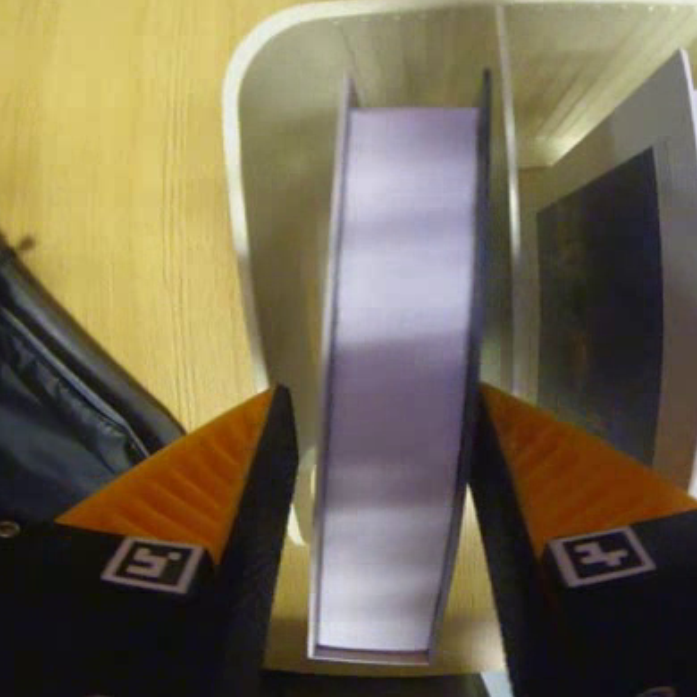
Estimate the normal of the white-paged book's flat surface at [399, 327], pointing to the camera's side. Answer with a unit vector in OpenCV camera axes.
(-0.12, 0.06, -0.99)

